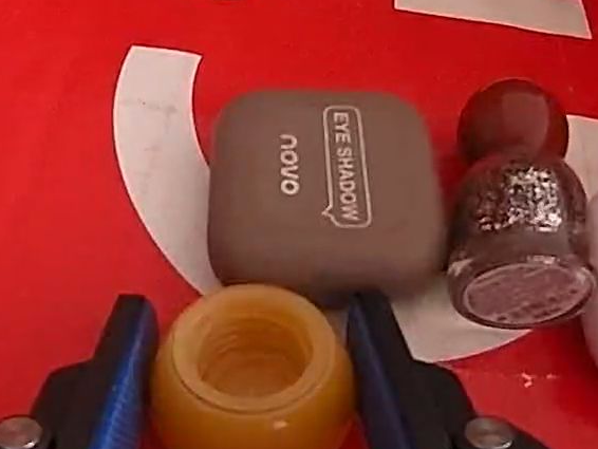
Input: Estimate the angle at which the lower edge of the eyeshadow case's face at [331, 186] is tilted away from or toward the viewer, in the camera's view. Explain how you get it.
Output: Normal (right, down, forward): [0.06, -0.48, -0.88]
Result: Toward by 32 degrees
